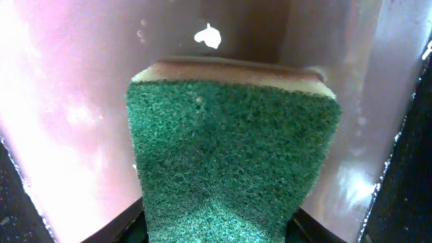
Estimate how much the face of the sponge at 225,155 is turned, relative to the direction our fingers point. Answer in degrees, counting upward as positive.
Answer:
-1
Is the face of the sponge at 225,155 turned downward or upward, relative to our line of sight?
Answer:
down
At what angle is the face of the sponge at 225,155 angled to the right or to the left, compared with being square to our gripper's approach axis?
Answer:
5 degrees left
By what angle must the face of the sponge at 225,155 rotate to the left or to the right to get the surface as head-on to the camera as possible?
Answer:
turn it 3 degrees right
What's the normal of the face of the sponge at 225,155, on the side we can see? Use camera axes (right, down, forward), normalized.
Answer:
x=-0.08, y=0.43, z=-0.90
